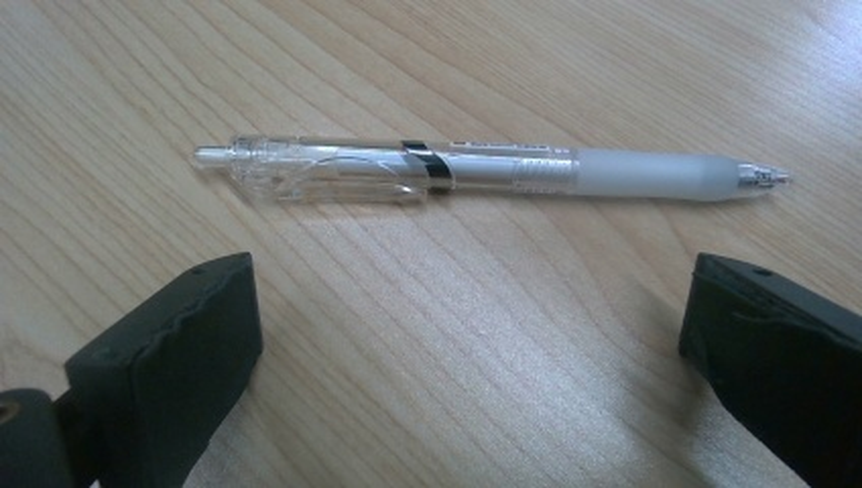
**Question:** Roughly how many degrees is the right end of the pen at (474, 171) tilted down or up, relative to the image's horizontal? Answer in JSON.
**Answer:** {"direction": "down", "degrees": 1}

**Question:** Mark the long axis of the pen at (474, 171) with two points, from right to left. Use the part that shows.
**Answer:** (789, 178) and (194, 167)

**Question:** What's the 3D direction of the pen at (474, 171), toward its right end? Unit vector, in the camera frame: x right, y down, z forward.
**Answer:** (1.00, 0.02, -0.04)

